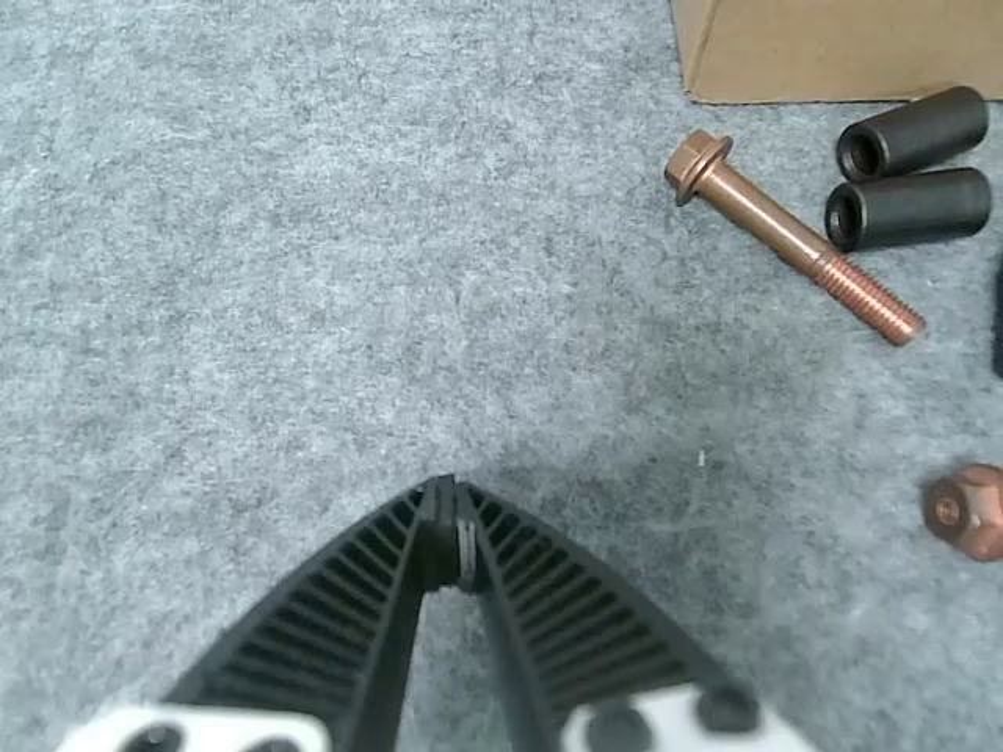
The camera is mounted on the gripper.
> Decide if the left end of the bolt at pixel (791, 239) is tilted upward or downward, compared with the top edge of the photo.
Up
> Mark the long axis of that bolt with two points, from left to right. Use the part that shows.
(677, 148) and (914, 337)
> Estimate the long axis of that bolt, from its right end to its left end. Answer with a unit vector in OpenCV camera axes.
(-0.70, -0.68, 0.23)
